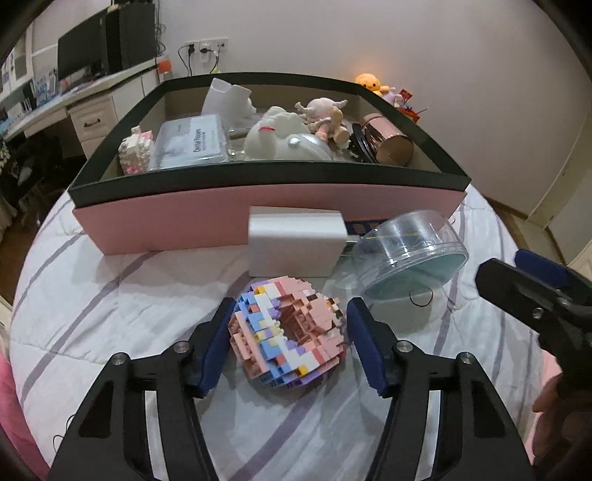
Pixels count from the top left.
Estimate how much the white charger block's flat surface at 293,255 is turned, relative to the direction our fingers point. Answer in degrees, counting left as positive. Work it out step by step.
Normal (right, down, forward): x=0.10, y=0.72, z=-0.68
Fingers: x=-0.03, y=-0.25, z=0.97
Result: -5
